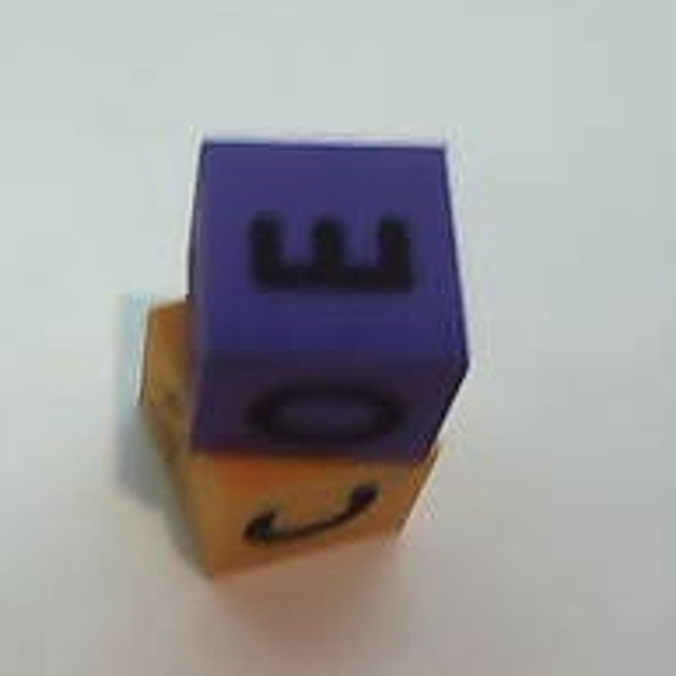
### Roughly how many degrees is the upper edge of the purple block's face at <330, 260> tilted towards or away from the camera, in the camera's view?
30 degrees away

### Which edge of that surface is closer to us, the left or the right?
Left

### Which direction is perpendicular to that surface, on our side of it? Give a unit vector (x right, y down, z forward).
(0.14, -0.45, -0.88)

